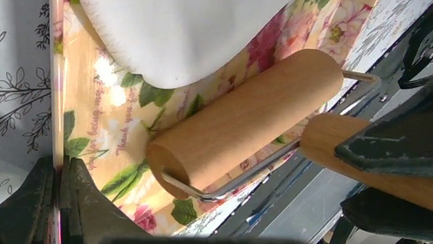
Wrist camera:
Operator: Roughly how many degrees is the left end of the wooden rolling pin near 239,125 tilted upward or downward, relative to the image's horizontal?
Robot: downward by 34°
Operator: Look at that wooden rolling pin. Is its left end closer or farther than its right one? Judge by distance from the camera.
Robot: closer
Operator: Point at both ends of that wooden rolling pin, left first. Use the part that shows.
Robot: 157,180 and 334,61
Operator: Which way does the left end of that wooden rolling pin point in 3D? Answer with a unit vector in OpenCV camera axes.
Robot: (-0.68, 0.47, -0.57)
